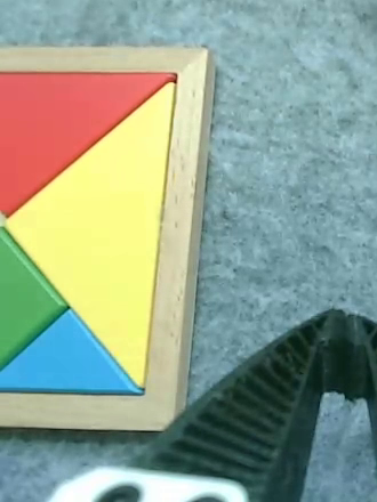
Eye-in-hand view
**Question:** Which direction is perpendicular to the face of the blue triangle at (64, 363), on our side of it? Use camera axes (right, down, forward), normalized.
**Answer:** (-0.36, -0.15, -0.92)

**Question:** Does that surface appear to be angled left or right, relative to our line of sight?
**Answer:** Left.

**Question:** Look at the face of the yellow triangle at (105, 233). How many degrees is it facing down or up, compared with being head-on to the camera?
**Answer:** 12° up.

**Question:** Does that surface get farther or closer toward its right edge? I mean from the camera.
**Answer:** Closer.

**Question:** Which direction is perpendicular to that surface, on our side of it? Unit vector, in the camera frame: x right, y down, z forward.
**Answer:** (-0.35, -0.16, -0.92)

